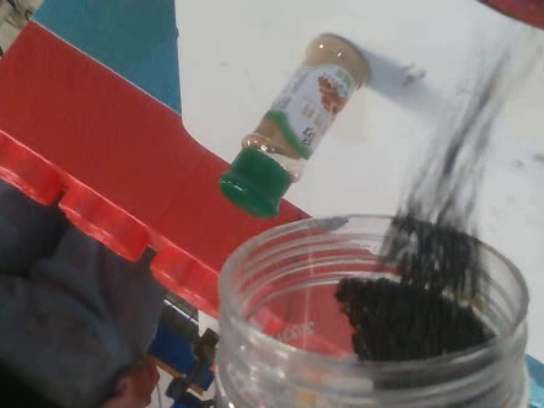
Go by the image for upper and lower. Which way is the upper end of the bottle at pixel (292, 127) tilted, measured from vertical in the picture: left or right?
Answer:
right
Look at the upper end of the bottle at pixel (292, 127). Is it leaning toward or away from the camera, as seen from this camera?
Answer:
away
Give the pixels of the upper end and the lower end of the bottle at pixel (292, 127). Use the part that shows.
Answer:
(348, 41) and (239, 206)
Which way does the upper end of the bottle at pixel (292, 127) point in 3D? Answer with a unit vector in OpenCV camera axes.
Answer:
[0.53, -0.81, 0.26]
